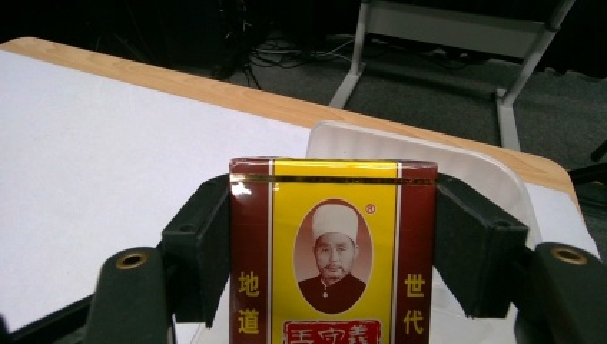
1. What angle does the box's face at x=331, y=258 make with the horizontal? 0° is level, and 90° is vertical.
44°
